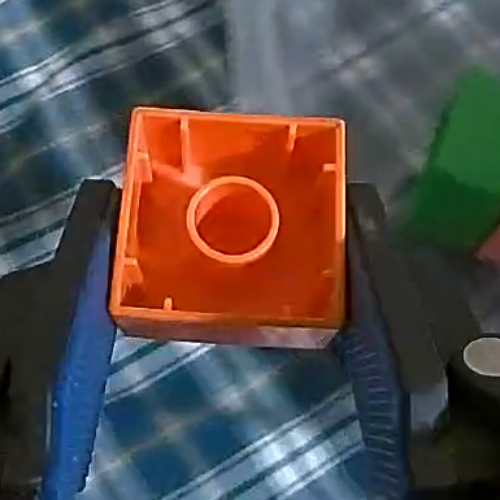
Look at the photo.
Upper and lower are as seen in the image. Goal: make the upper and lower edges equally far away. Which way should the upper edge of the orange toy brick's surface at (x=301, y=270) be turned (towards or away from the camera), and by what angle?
Turn it 12 deg towards the camera.

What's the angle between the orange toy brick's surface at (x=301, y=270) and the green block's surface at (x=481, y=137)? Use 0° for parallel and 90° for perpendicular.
9 deg.

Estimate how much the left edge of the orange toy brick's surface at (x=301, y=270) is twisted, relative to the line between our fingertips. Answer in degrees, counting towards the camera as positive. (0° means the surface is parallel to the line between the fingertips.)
-4

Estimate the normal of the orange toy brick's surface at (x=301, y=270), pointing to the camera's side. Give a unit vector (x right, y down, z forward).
(-0.02, -0.23, -0.97)

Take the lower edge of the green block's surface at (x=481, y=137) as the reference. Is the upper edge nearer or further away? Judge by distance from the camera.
Further away.

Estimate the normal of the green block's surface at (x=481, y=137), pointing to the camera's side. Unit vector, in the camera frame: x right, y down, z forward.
(0.05, -0.37, -0.93)

